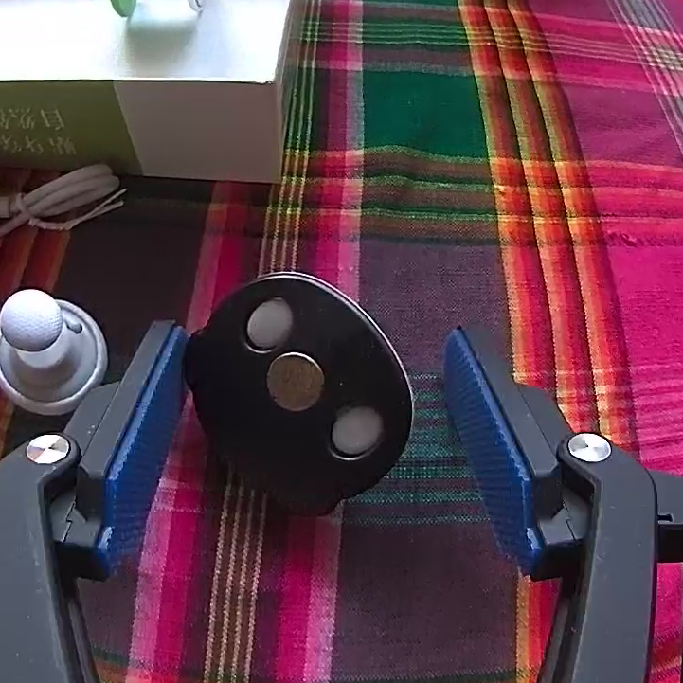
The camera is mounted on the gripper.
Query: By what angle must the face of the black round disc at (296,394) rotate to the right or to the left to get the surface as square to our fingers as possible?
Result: turn it right by 15 degrees
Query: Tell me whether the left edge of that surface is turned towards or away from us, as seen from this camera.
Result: away
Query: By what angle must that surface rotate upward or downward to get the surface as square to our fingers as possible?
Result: turn it down by 29 degrees
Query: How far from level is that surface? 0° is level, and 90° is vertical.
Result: 27 degrees
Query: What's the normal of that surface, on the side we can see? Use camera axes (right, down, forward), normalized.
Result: [-0.18, 0.02, -0.98]
